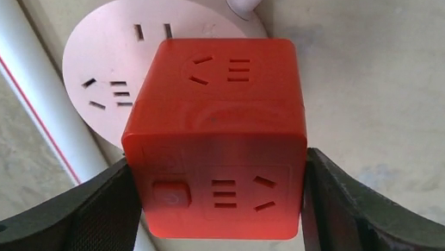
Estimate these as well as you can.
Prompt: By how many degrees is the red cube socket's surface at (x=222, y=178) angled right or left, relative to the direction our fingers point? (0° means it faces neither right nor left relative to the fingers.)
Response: 1 deg left

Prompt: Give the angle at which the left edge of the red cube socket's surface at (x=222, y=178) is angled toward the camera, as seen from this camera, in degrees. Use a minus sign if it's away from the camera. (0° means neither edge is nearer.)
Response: -5

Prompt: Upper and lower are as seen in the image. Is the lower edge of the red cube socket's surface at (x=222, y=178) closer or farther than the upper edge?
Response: farther

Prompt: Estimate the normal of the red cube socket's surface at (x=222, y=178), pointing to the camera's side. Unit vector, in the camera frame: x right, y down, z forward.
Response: (-0.07, 0.60, -0.80)

